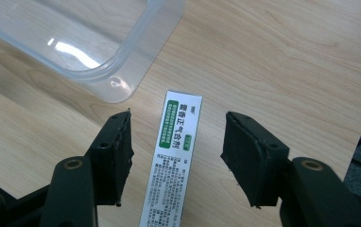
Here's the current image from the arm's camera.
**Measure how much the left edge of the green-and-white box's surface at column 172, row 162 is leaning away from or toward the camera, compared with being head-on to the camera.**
0 degrees

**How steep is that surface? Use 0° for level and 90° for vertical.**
2 degrees

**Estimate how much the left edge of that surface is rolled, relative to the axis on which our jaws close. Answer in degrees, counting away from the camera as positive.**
3

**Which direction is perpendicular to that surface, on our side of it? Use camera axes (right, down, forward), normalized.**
(0.05, -0.18, -0.98)

